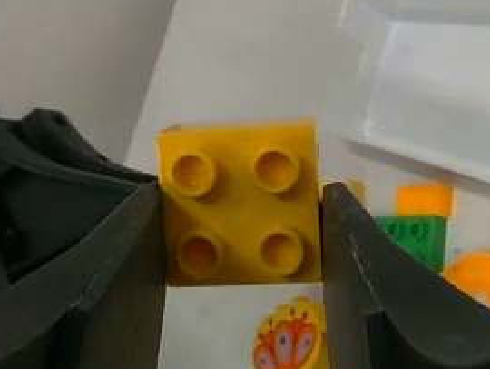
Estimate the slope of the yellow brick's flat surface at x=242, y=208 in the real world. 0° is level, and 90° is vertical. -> 57 degrees
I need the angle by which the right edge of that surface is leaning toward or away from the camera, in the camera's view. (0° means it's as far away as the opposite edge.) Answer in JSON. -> {"direction": "toward", "degrees": 6}
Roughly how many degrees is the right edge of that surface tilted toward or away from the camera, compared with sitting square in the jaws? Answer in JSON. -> {"direction": "toward", "degrees": 3}
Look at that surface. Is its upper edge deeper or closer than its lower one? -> closer
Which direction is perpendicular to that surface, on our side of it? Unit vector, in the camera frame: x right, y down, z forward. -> x=-0.10, y=0.13, z=-0.99
